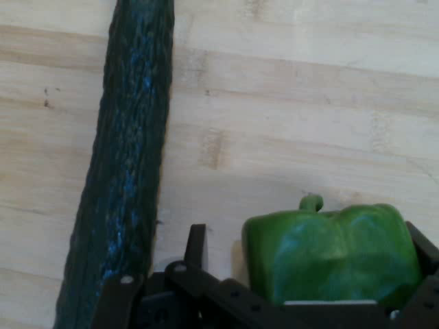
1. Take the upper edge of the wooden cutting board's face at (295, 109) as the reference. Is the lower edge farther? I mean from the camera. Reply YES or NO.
NO
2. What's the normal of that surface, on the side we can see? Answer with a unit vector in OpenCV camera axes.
(-0.10, -0.31, -0.94)
